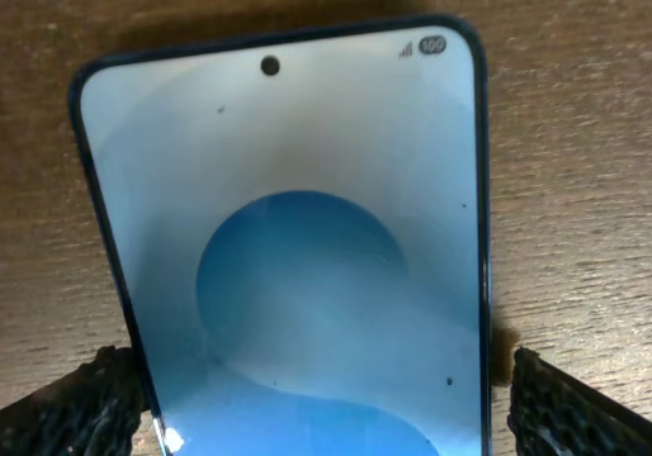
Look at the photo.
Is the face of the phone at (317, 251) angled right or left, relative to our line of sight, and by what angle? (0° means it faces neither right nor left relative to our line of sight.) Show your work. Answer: Normal (right, down, forward): x=-0.04, y=0.25, z=-0.97
Result: left by 3 degrees
